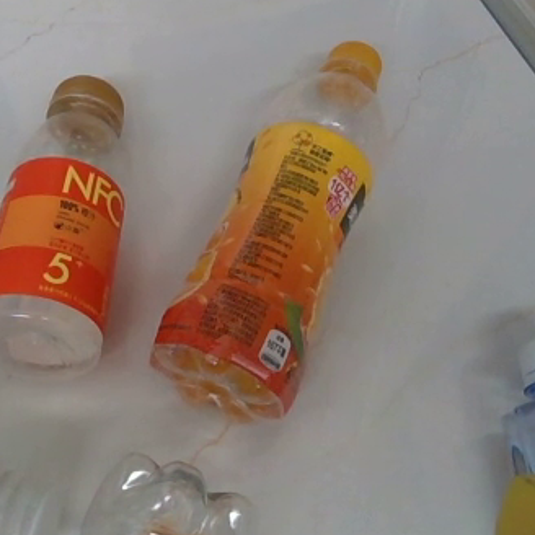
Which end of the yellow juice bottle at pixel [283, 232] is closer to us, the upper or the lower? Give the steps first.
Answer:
Ends: lower [208, 409]; upper [362, 42]
Axis, upper to lower (right, down, forward): [-0.34, 0.80, -0.49]
Result: Lower
